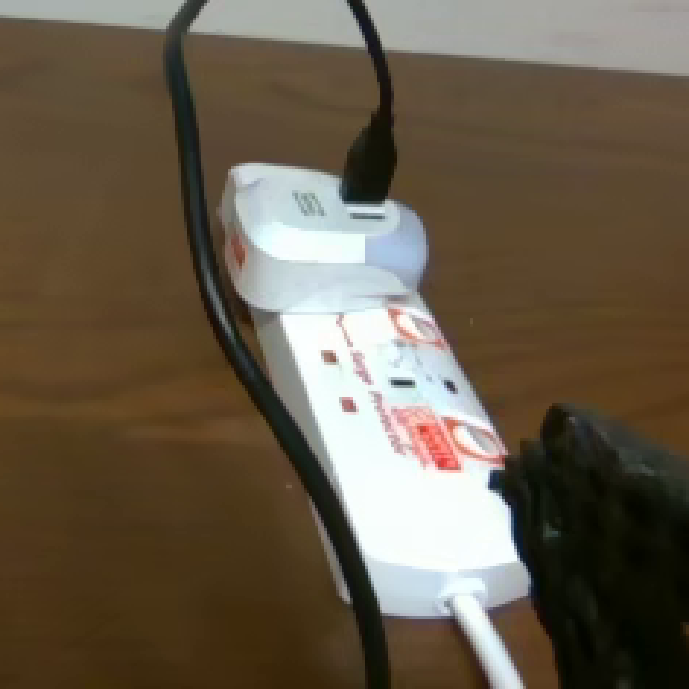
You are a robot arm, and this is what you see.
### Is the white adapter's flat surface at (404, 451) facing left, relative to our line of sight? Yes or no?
no

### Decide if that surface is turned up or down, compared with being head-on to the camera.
up

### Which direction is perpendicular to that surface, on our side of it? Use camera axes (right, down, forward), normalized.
[0.25, -0.72, -0.64]

